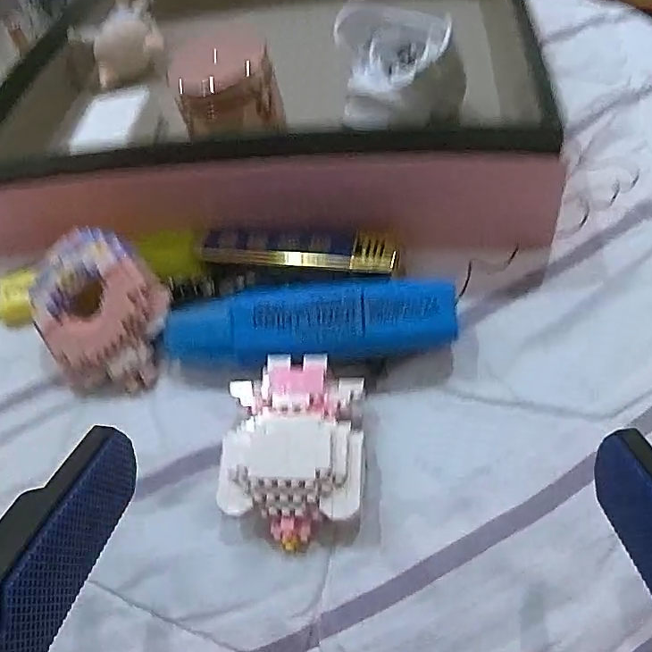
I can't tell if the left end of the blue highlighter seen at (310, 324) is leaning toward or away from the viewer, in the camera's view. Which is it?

Away from the viewer

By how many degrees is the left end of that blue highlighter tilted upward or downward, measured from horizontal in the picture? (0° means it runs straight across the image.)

5 degrees downward

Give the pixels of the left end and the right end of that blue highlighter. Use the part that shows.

(162, 336) and (457, 309)

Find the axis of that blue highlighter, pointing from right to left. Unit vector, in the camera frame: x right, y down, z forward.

x=-0.97, y=0.09, z=0.22

